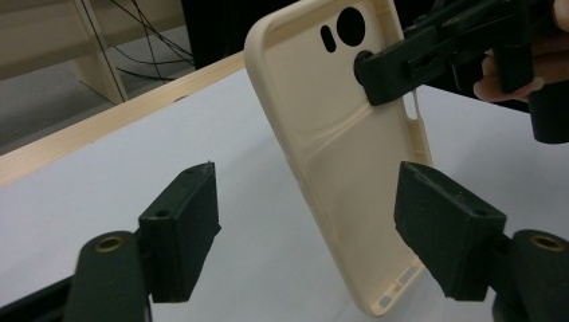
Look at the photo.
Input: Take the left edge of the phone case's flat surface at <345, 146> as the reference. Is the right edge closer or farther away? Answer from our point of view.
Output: Farther away.
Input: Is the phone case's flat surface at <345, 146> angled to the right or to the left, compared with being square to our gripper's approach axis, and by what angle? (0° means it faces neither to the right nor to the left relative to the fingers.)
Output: To the right by 32°.
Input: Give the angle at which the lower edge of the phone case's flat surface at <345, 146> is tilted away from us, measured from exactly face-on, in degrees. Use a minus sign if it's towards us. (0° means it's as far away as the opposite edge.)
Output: 7
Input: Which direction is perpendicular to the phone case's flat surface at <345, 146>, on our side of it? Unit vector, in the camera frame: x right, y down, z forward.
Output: x=0.52, y=0.12, z=-0.84
